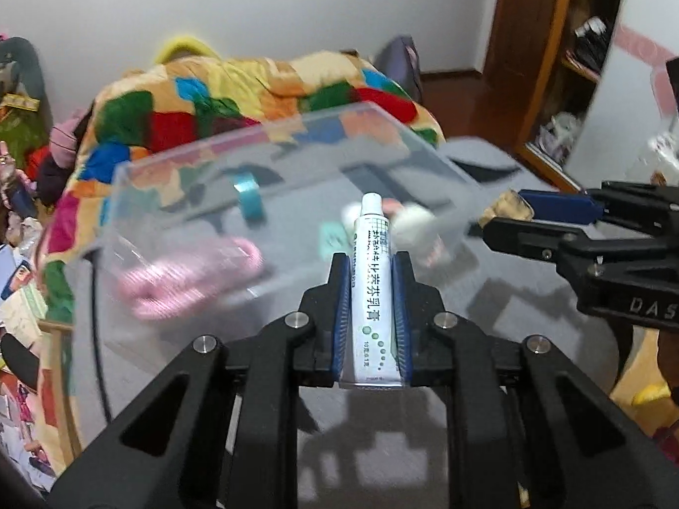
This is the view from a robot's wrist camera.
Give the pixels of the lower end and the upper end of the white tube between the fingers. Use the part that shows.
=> (374, 387) and (370, 193)
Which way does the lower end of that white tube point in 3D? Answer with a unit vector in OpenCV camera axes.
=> x=-0.05, y=0.84, z=-0.54
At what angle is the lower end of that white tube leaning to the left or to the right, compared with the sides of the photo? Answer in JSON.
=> {"direction": "right", "degrees": 1}
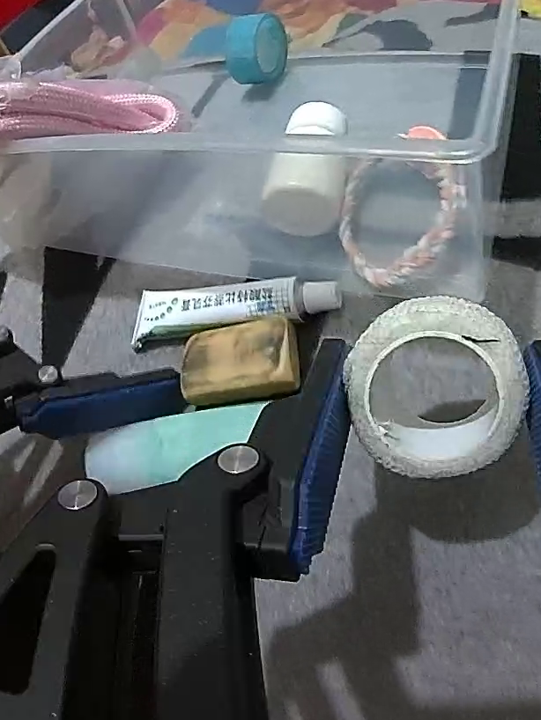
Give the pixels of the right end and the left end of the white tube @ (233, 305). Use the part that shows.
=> (339, 288) and (128, 320)
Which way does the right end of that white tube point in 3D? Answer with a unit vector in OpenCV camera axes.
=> x=0.92, y=-0.13, z=-0.37
